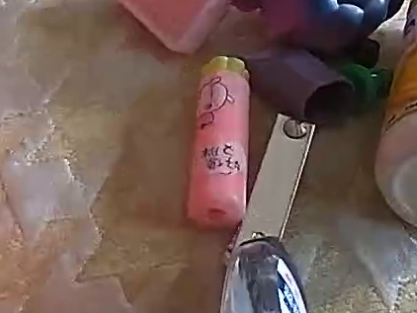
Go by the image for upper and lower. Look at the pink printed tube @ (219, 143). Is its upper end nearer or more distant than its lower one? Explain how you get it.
Ends: upper (225, 58); lower (213, 229)
Axis, lower to upper (right, down, forward): [0.06, -0.80, 0.60]
Result: More distant
